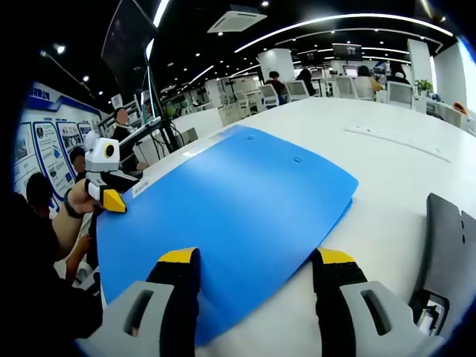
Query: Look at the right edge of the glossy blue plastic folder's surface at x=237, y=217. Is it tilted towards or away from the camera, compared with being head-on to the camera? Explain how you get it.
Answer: Normal (right, down, forward): [-0.19, -0.70, -0.69]
Result: Towards the camera.
